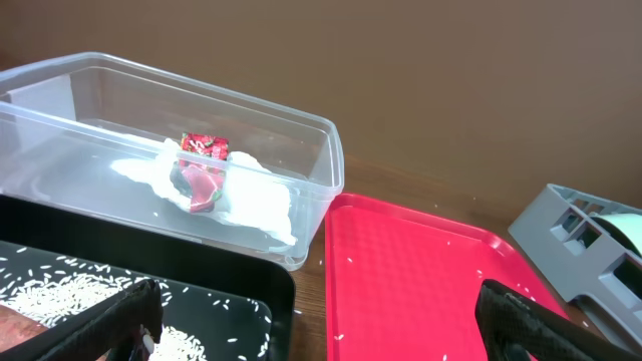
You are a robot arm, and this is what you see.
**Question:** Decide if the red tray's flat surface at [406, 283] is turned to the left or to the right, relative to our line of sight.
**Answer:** right

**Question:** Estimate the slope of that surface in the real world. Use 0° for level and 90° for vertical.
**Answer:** 2°

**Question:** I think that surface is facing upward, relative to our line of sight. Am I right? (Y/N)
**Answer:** Y

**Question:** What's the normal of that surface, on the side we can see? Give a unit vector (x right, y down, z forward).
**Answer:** [0.30, -0.82, -0.48]

